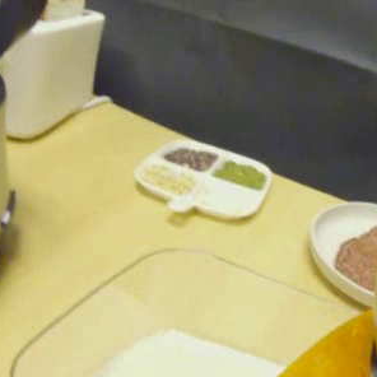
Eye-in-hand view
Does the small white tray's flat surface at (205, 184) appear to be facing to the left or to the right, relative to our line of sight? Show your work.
Normal (right, down, forward): [0.14, -0.84, -0.53]
Result: Right.
